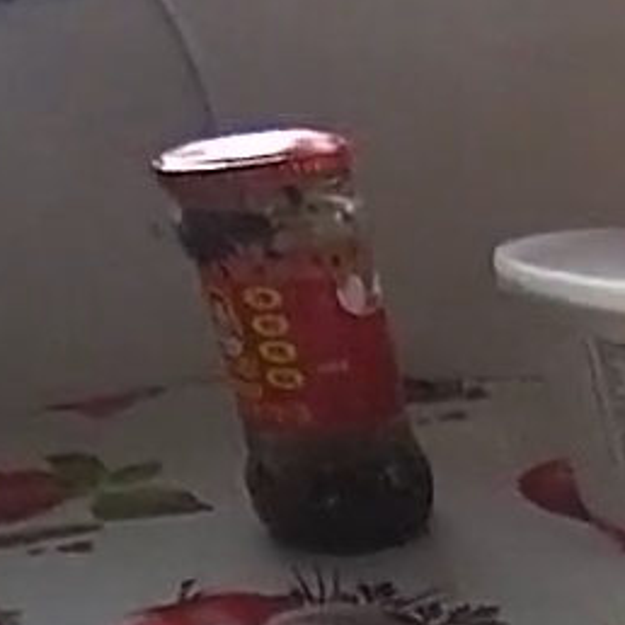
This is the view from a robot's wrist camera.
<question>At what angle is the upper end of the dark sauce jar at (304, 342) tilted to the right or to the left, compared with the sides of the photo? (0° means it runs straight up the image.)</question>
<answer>left by 15°</answer>
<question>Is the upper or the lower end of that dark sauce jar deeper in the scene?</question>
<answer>lower</answer>
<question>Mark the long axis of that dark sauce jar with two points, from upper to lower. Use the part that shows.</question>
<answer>(239, 133) and (354, 555)</answer>
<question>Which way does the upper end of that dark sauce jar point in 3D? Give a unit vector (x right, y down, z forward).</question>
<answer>[-0.18, -0.96, -0.22]</answer>
